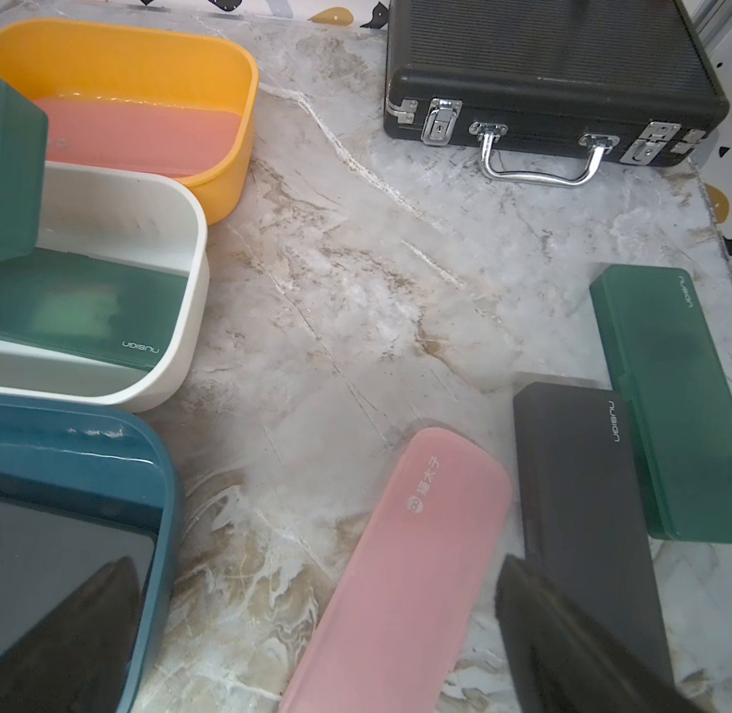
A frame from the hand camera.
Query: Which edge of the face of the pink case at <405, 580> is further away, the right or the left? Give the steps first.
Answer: Normal (right, down, forward): (0.16, -0.37, -0.91)
Result: the right edge
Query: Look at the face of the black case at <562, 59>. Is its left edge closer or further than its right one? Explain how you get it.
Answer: Normal (right, down, forward): (0.14, -0.40, -0.91)
Result: closer
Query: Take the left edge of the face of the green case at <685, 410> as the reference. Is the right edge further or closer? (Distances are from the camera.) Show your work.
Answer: Normal (right, down, forward): (0.11, -0.38, -0.92)
Result: further
